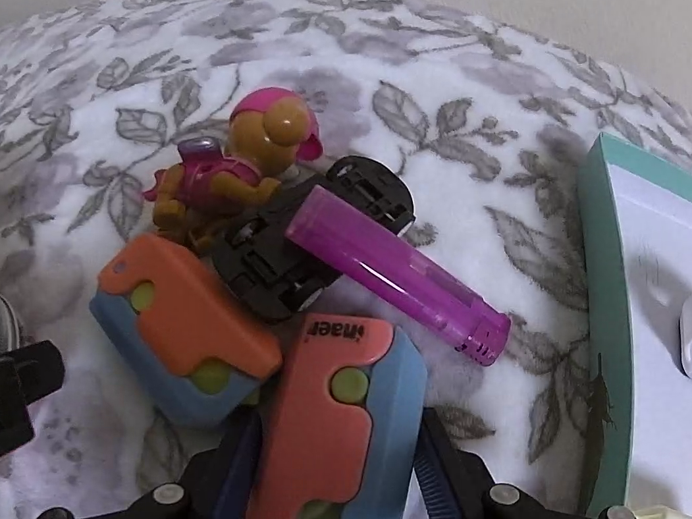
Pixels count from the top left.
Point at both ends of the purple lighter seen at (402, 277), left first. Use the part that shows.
(298, 210) and (504, 347)
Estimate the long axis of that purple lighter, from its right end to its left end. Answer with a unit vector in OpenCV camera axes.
[-0.84, -0.53, -0.12]
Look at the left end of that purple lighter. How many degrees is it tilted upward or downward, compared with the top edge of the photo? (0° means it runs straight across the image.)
34° upward
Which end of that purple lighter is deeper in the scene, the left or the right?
the right end
